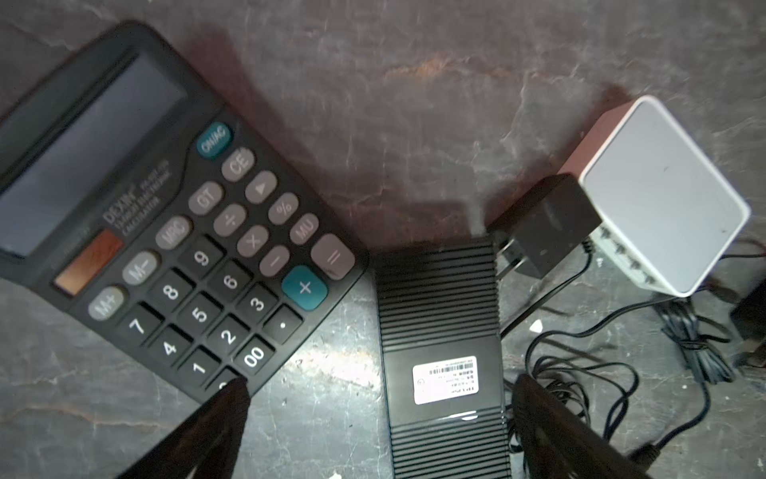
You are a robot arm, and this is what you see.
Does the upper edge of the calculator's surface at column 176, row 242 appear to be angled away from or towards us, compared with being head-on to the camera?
towards

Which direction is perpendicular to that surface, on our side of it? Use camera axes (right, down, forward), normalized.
x=0.24, y=0.17, z=-0.96

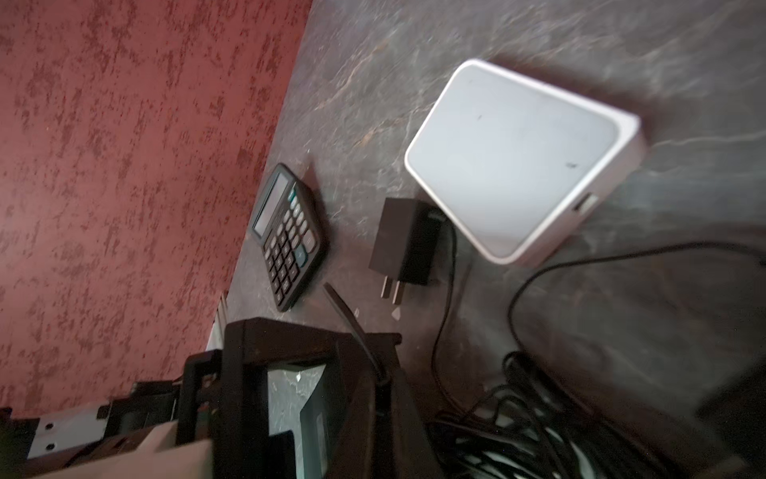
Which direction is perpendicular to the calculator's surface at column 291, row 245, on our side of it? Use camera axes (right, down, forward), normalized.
x=-0.69, y=-0.11, z=-0.72

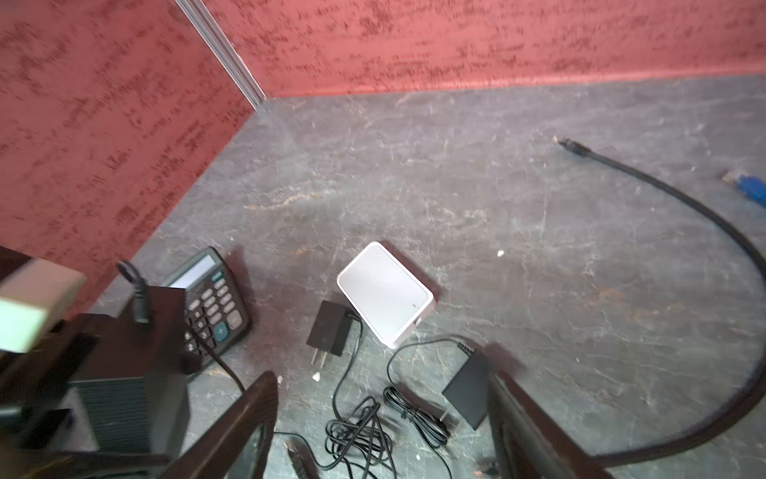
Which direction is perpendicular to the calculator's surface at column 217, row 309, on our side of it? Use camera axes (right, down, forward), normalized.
x=-0.20, y=-0.44, z=-0.87

